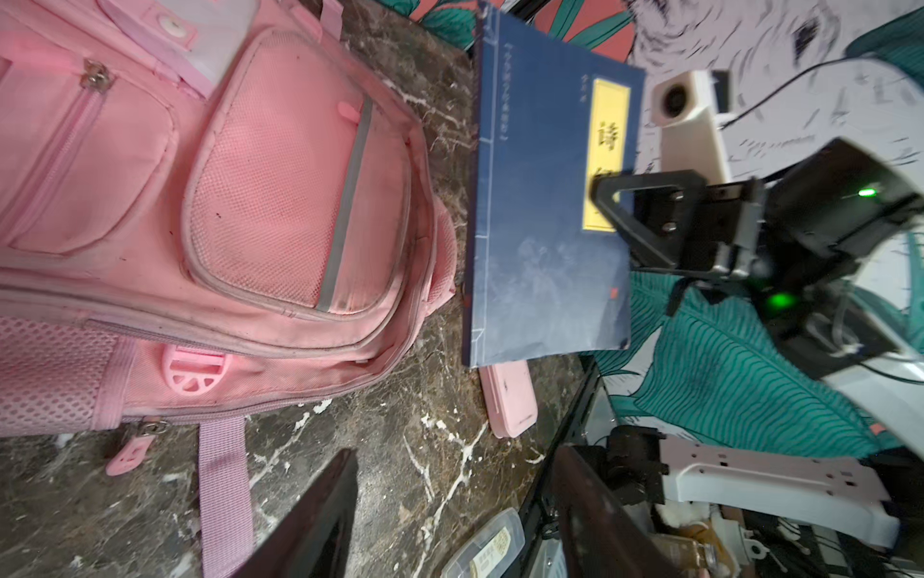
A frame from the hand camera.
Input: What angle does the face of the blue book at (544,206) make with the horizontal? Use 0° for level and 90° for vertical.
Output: 34 degrees
